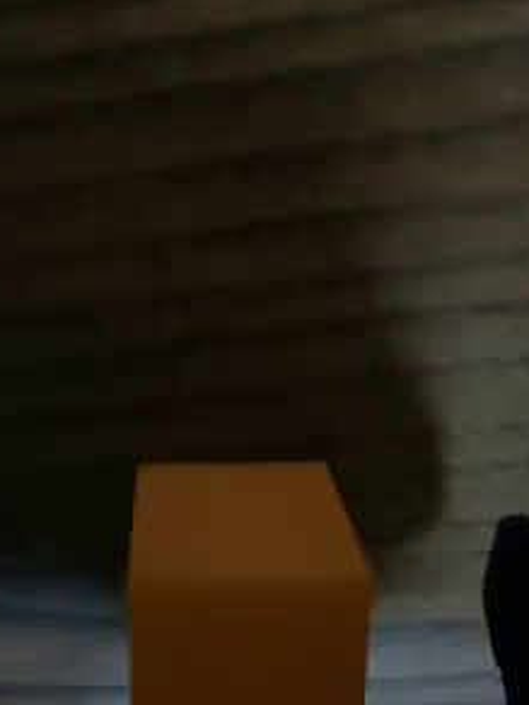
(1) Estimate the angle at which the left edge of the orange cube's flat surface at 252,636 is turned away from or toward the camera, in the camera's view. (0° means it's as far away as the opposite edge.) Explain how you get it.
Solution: Normal (right, down, forward): [0.07, 0.26, -0.96]
Result: Toward by 4°.
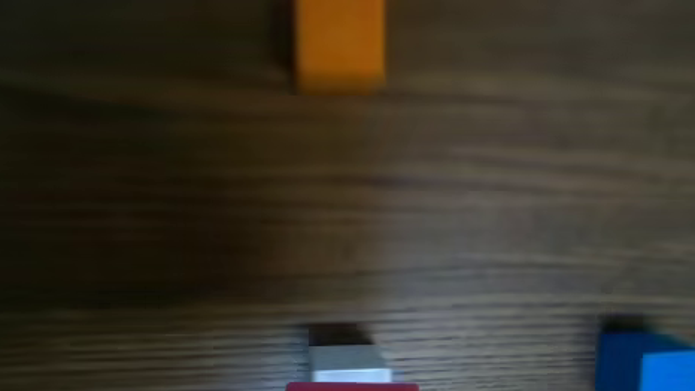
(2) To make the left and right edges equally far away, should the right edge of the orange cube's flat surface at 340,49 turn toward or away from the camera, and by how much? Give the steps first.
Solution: Normal (right, down, forward): [0.11, 0.02, -0.99]
Result: Turn it toward the camera by 6°.
